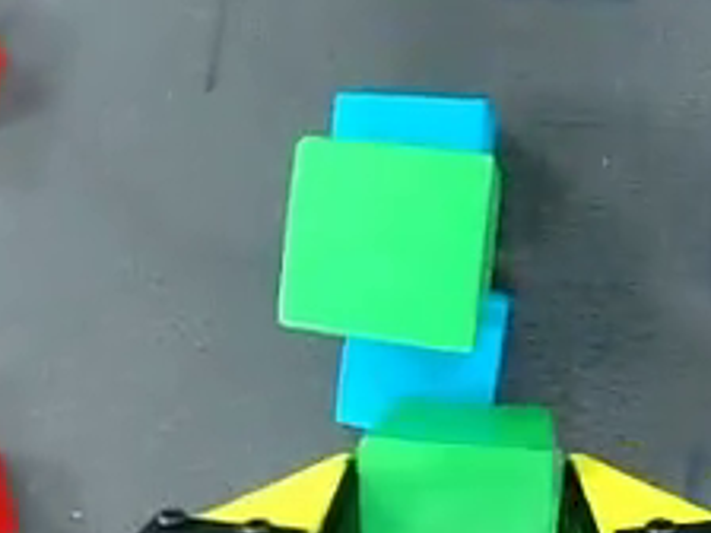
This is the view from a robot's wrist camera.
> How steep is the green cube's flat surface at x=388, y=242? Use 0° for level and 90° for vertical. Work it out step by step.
Normal (right, down, forward): x=-0.25, y=0.05, z=-0.97
Up: x=-0.29, y=0.02, z=-0.96
Result: 3 degrees
